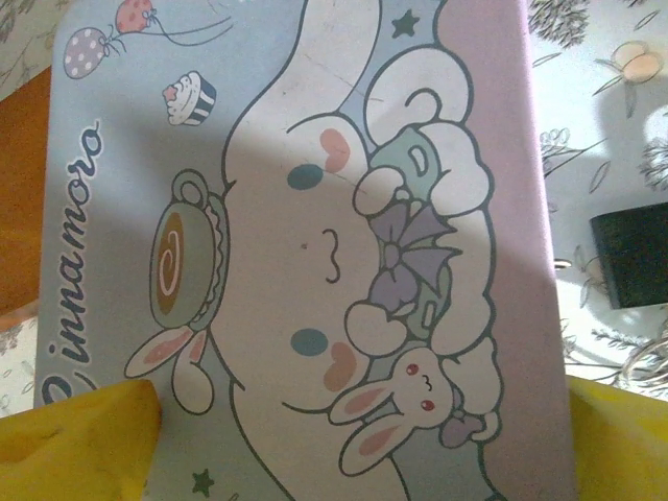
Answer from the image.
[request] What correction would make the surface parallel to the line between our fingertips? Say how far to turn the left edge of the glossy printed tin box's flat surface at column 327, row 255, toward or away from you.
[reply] turn it toward me by 20°
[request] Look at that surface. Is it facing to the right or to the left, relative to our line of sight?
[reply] to the left
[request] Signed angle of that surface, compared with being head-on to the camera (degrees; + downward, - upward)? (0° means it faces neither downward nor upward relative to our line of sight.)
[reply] -4
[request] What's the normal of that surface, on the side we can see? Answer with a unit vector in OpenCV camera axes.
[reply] x=-0.37, y=-0.08, z=-0.93
